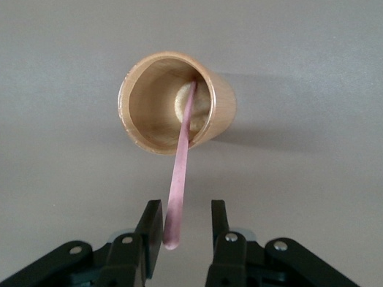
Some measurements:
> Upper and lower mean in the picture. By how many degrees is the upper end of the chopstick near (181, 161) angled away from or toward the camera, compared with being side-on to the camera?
Away from the camera by 63°.
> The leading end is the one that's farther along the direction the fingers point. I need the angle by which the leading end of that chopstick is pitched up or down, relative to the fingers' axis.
Up by 17°.
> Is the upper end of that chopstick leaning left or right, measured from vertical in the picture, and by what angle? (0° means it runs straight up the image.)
Right by 8°.
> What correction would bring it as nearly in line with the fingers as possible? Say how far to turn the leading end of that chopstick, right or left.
Turn it left by 1°.
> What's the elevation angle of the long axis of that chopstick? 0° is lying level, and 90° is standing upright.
64°.
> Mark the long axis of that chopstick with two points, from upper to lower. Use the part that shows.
(191, 81) and (169, 249)
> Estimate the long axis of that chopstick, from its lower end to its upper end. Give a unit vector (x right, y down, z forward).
(0.04, -0.50, 0.86)
